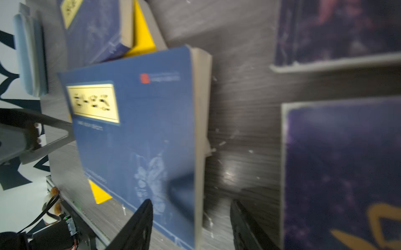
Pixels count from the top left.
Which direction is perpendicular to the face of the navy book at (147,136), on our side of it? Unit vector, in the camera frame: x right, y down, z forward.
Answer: (-0.49, 0.22, -0.85)
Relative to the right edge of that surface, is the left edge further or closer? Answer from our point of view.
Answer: further
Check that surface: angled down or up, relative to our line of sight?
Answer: down
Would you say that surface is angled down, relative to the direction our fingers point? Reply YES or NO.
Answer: NO
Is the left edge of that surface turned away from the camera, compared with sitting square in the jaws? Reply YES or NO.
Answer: YES
